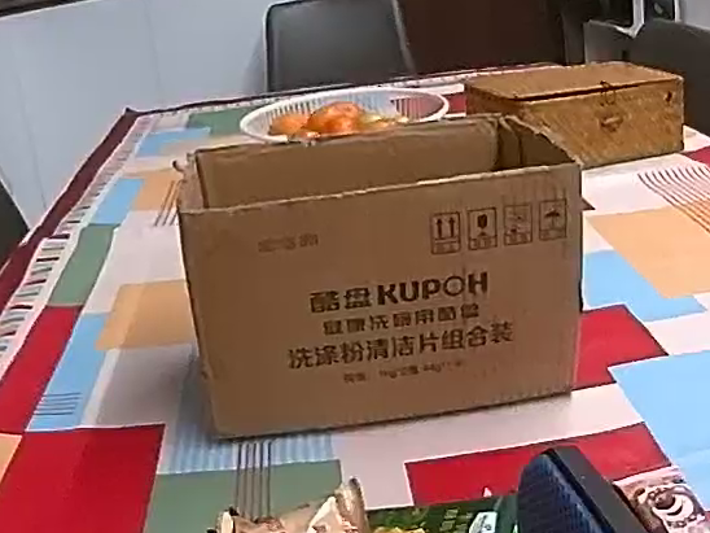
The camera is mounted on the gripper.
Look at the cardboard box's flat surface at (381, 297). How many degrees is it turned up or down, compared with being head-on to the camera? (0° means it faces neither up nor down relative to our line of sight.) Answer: Down by 26 degrees.
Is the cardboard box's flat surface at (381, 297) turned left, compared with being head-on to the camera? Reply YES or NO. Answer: NO
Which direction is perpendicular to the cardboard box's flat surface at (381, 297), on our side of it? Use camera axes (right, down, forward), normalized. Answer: (0.12, 0.39, -0.91)
